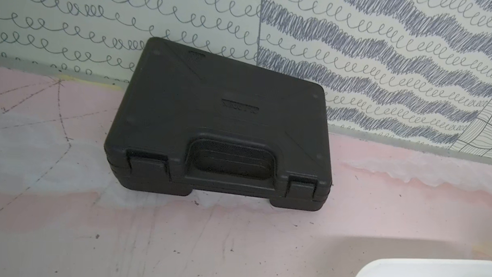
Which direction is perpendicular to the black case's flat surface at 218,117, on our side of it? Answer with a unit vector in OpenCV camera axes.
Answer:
[0.07, -0.71, -0.70]
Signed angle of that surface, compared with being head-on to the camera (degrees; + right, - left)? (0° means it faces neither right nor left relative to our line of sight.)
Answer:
1
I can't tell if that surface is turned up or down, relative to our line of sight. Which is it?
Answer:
Up.
